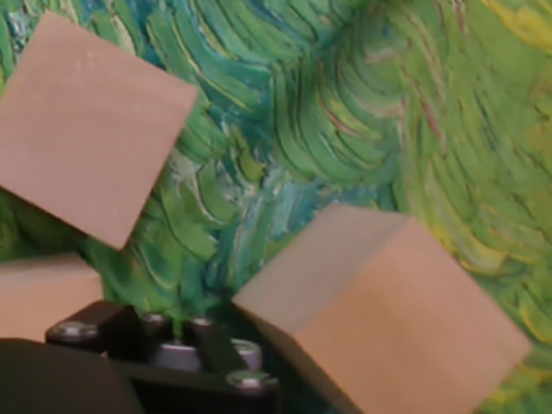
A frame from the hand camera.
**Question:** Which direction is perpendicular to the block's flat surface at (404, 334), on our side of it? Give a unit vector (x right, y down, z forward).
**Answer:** [0.38, 0.08, -0.92]

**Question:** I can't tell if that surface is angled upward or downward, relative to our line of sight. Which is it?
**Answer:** Down

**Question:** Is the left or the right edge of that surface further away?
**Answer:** Right

